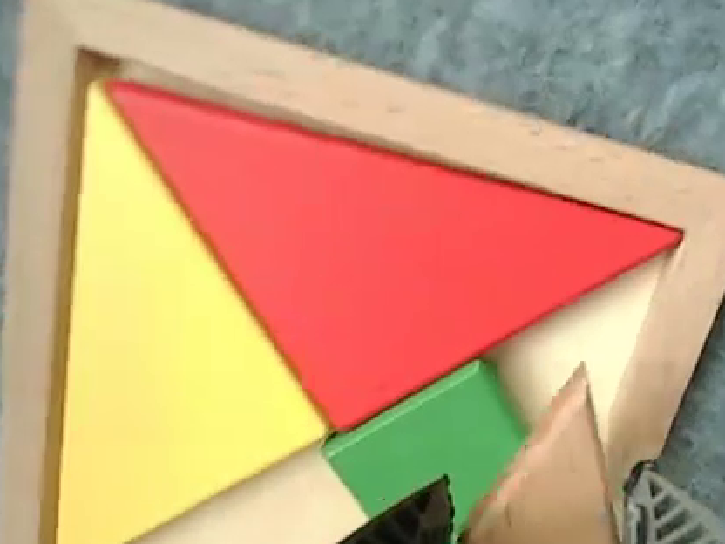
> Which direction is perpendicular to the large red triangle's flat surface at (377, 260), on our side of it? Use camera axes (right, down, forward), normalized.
(-0.23, 0.19, -0.95)
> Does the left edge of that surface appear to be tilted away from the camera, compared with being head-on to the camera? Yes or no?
Yes
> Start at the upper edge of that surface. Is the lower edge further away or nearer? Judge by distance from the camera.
Further away
